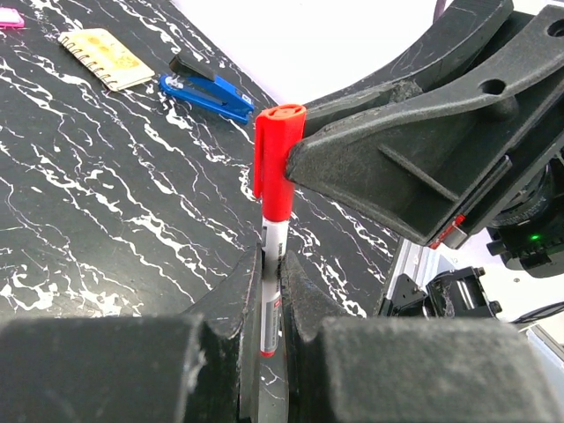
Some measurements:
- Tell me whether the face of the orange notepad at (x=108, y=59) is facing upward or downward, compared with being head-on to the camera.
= up
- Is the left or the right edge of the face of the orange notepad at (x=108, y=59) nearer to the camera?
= left
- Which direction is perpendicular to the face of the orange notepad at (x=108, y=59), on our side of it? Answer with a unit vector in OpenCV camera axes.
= x=0.55, y=-0.53, z=-0.65
